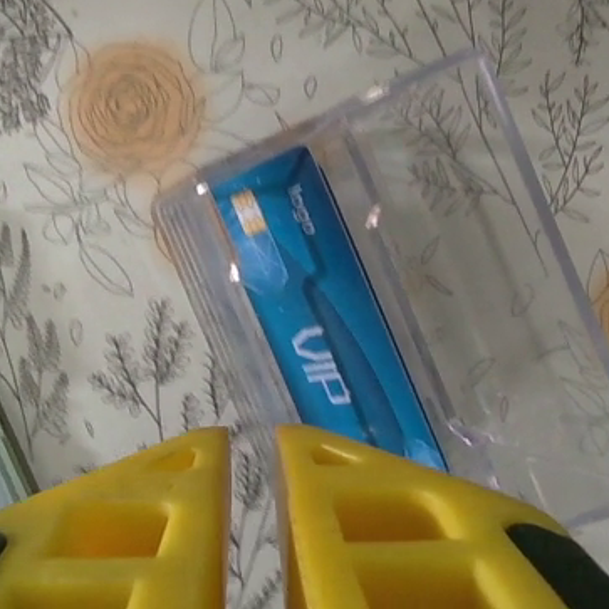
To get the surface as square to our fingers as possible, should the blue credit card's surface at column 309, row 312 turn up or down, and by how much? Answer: turn it down by 5°
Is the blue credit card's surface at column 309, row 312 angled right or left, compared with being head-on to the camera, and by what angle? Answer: left by 35°
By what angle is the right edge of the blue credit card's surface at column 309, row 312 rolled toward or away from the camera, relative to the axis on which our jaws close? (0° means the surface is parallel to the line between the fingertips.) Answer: toward by 36°
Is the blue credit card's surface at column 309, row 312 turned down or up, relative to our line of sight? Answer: down
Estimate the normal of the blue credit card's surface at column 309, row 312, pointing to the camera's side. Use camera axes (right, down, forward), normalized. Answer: x=-0.52, y=0.40, z=-0.75
